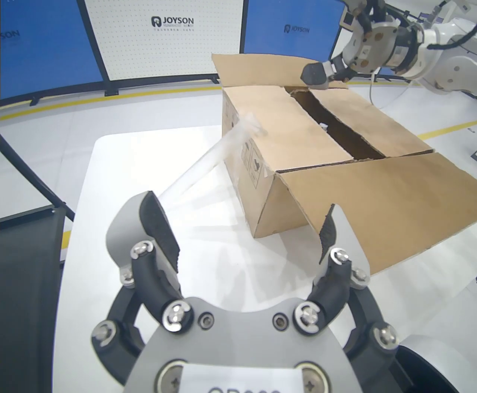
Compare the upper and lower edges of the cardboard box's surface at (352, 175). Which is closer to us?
lower

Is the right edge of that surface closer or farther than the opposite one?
farther

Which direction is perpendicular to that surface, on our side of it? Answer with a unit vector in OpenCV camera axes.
x=0.08, y=-0.63, z=-0.78

